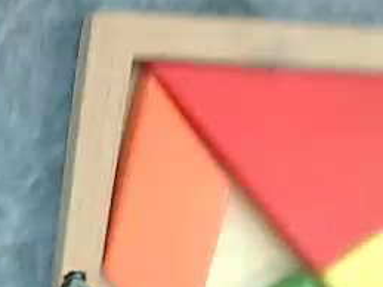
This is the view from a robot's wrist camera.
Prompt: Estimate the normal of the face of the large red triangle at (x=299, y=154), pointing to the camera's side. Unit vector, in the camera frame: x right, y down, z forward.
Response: x=0.35, y=0.19, z=-0.92

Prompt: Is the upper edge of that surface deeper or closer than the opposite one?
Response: closer

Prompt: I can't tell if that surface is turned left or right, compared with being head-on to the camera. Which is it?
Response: right

